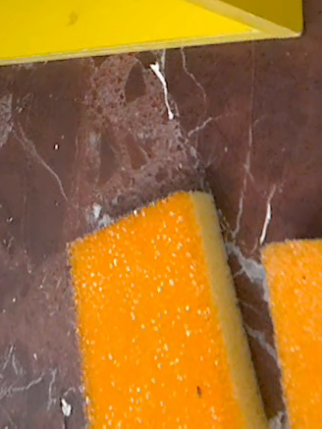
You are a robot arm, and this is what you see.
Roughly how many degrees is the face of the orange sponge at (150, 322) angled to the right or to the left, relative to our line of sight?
41° left
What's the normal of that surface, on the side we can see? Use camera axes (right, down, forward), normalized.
x=-0.65, y=-0.03, z=-0.76
